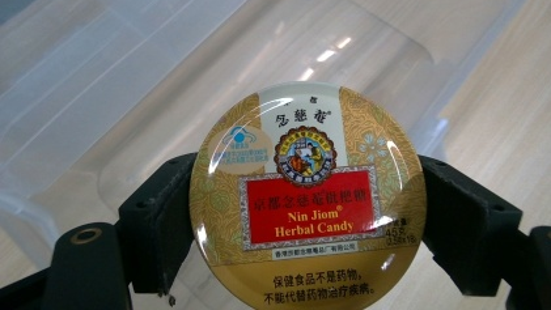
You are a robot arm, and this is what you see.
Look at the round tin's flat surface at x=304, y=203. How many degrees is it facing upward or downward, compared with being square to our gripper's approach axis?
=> 23° upward
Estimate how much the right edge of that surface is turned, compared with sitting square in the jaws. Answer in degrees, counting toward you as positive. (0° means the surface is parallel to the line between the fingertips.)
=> -2
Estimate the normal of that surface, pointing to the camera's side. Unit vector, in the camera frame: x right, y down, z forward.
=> [0.03, -0.09, -1.00]
